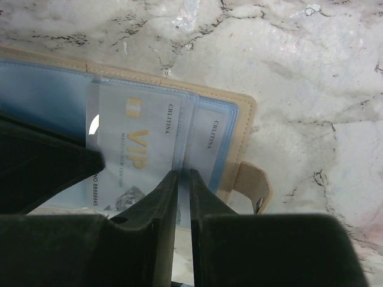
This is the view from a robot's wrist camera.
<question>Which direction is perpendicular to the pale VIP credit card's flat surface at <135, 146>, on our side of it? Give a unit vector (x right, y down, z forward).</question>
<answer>[-0.04, 0.36, -0.93]</answer>
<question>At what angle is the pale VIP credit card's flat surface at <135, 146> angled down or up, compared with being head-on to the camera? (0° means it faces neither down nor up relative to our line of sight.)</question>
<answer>Down by 23°.</answer>
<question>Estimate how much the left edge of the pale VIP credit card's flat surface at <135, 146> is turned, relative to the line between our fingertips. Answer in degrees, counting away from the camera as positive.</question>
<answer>2</answer>
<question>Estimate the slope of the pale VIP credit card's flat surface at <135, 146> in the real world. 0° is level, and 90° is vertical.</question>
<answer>1°.</answer>
